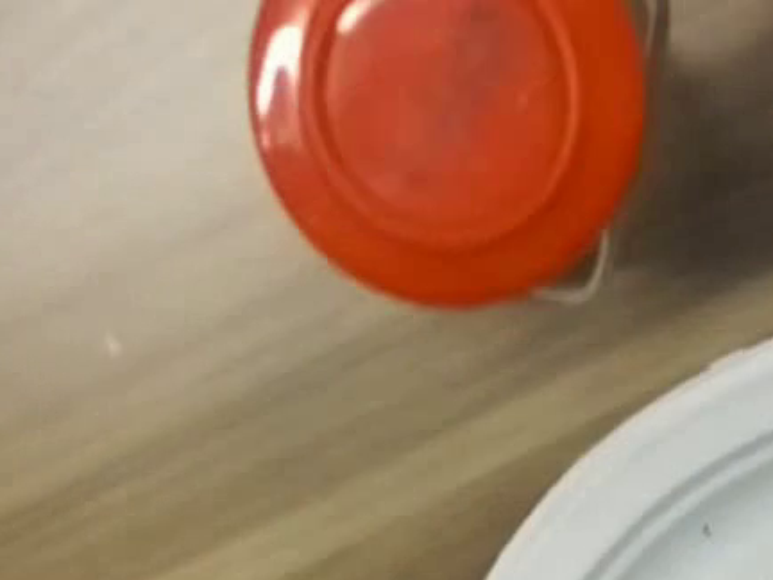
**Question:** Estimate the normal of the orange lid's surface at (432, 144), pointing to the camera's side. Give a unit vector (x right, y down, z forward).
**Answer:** (-0.21, 0.10, -0.97)

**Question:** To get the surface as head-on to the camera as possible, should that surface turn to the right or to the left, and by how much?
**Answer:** turn it right by 10°

